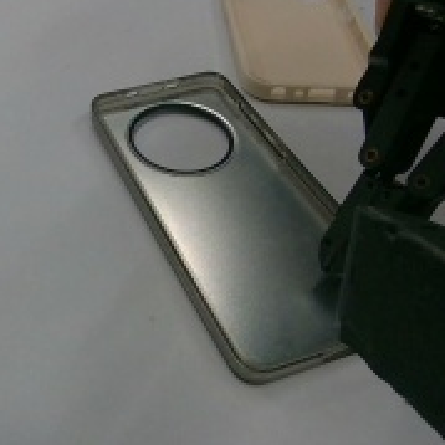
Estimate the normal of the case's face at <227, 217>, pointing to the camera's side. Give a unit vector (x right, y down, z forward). x=0.18, y=-0.67, z=-0.72
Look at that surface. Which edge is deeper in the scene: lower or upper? Upper
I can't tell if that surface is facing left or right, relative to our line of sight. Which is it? Right
